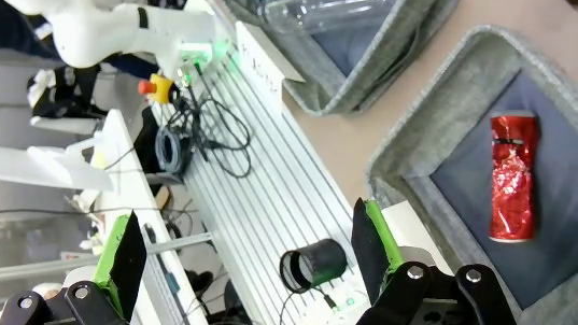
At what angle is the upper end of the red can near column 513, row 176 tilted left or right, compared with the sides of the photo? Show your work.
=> Ends: upper column 513, row 111; lower column 508, row 242
Result: right by 3°
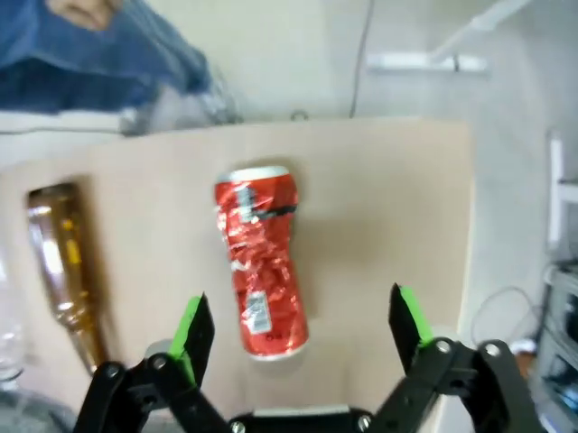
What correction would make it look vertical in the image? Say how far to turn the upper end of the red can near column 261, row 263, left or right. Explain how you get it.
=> Ends: upper column 248, row 168; lower column 277, row 359
Result: turn it right by 9°
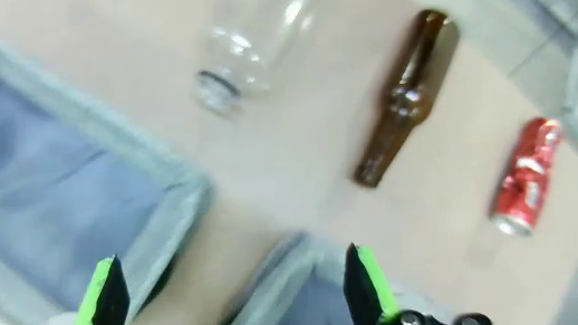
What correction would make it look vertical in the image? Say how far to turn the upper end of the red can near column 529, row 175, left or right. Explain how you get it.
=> Ends: upper column 544, row 116; lower column 509, row 234
Result: turn it left by 17°
